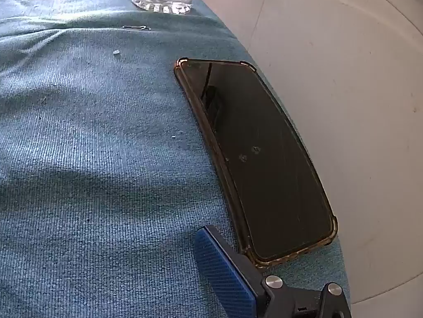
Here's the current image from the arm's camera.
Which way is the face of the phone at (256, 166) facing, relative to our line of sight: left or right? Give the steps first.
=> Normal (right, down, forward): (0.32, -0.55, -0.77)
Result: right
